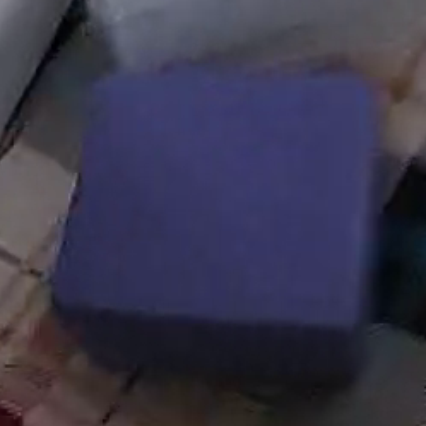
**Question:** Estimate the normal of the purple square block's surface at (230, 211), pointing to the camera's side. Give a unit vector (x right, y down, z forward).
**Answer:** x=-0.17, y=-0.45, z=-0.87

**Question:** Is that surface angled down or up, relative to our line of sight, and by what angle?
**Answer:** 27 degrees up.

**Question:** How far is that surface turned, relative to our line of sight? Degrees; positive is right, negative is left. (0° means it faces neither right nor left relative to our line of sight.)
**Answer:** -10

